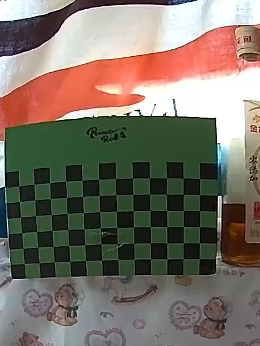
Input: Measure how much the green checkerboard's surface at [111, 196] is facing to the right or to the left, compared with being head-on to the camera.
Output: to the left by 4 degrees
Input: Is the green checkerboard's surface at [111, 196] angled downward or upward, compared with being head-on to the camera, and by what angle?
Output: 0 degrees
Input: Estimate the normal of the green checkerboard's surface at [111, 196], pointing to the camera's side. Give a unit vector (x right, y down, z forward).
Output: x=-0.02, y=-0.06, z=-1.00
